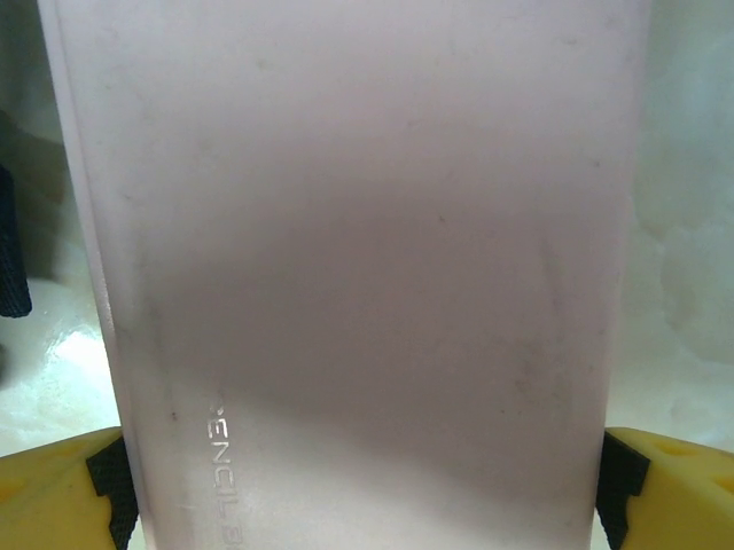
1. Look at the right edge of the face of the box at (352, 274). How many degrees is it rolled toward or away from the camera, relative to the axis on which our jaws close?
away by 2 degrees
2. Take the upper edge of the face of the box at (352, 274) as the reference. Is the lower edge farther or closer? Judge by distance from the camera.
farther
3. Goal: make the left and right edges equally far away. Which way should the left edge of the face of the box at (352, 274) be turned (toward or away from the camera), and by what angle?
turn it away from the camera by 1 degree
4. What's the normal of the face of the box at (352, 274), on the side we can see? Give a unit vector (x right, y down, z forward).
(0.04, 0.25, -0.97)
